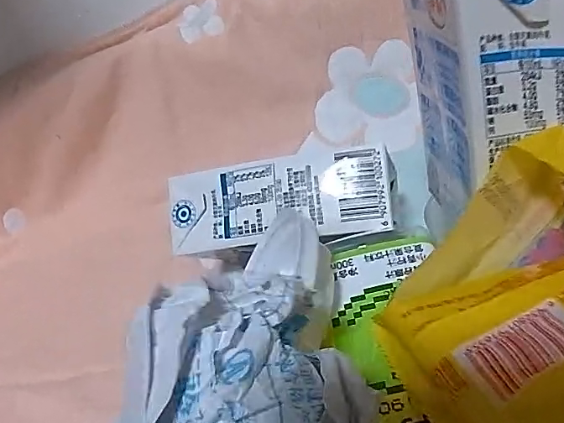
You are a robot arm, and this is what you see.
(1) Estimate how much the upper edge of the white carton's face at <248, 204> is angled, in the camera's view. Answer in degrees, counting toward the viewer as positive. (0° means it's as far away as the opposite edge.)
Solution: -11
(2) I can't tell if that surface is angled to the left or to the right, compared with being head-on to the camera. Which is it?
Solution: left
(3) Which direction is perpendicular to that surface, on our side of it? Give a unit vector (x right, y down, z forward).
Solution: (-0.34, -0.17, -0.93)
